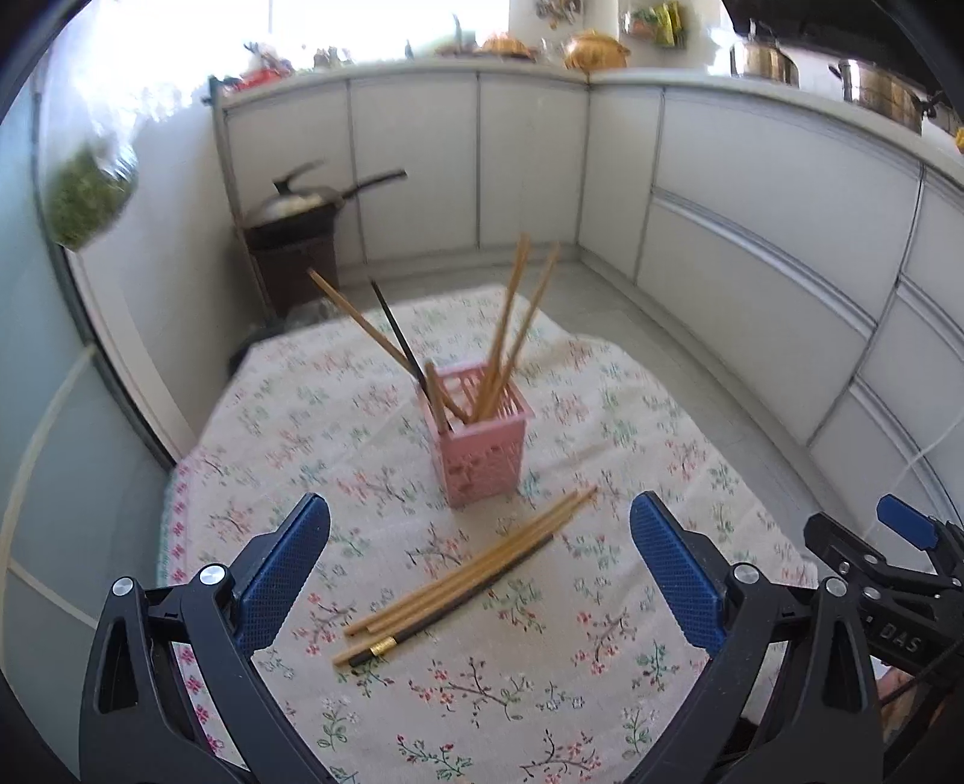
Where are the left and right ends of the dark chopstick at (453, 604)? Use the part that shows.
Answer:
(348, 665) and (553, 533)
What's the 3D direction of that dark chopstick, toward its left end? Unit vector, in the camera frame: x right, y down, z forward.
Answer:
[-0.79, 0.38, -0.48]
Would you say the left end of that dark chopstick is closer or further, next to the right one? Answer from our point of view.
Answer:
closer
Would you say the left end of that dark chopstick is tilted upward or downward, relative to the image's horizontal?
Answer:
downward
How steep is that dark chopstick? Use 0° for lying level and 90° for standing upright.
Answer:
2 deg
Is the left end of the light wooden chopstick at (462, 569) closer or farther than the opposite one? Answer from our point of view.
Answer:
closer
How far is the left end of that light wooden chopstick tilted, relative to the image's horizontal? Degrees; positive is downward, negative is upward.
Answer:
31
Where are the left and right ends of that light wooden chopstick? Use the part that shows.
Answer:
(343, 633) and (576, 493)
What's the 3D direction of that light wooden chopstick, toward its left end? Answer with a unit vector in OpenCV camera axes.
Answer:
[-0.82, 0.38, -0.43]
